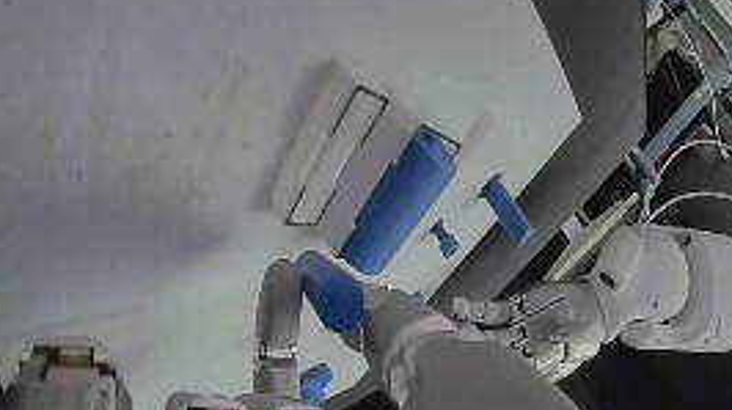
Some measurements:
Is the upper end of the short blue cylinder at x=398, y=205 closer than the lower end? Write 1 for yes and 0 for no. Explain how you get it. Ends: upper x=444, y=141; lower x=353, y=268
Axis, lower to upper (right, down, forward): x=0.59, y=-0.72, z=-0.38
Result: 1
